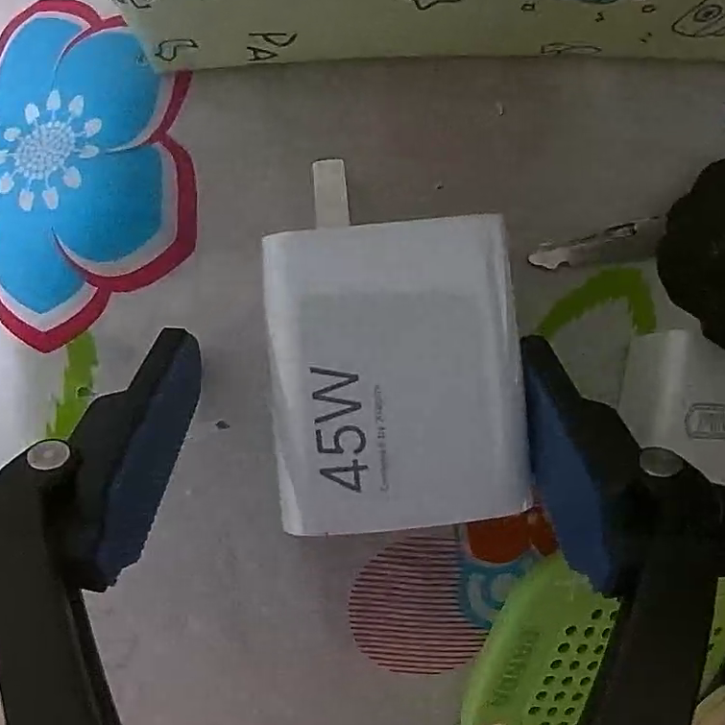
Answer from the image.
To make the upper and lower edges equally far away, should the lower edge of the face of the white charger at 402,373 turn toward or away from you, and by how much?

Turn it toward me by 2 degrees

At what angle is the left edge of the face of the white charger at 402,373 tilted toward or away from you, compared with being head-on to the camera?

Toward by 4 degrees

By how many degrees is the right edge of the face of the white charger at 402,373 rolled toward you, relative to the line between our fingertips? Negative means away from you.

2

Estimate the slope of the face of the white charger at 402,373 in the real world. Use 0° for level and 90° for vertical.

1 degree

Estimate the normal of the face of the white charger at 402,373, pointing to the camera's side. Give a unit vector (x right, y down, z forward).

x=0.00, y=0.02, z=-1.00

